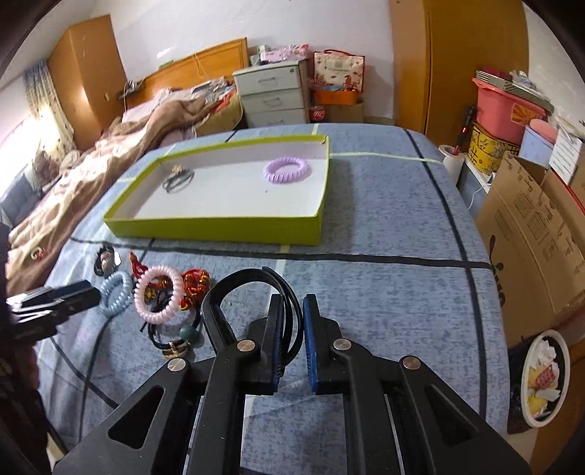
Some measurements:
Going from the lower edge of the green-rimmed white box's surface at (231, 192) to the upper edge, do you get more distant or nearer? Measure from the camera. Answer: More distant.
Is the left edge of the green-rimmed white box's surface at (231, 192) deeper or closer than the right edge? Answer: Deeper.
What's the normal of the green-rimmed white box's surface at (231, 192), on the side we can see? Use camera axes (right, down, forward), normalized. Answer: (-0.14, -0.65, -0.74)
